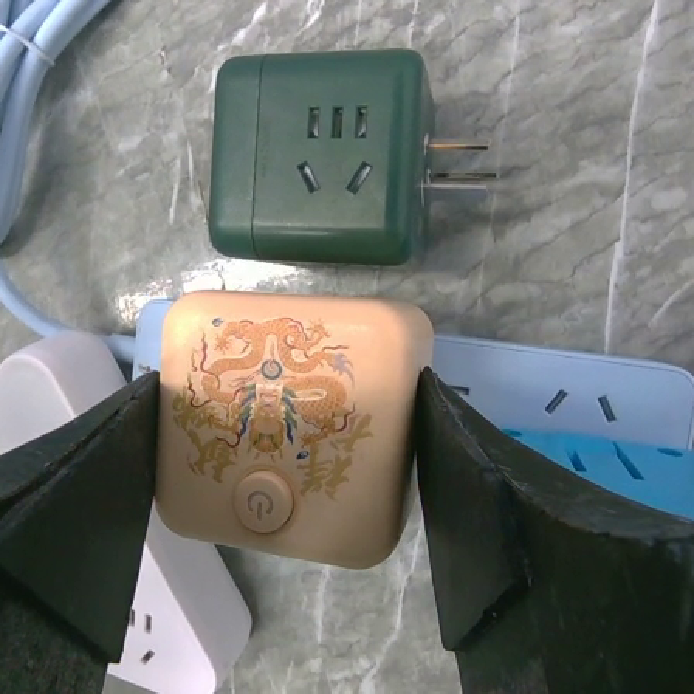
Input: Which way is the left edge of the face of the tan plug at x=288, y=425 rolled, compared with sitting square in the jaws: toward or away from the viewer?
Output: Away.
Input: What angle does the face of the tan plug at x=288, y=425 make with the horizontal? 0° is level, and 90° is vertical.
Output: 5°.
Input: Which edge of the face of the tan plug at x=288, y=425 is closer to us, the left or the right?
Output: Right.
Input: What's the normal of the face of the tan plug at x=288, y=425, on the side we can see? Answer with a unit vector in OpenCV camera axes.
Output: x=-0.12, y=0.07, z=-0.99
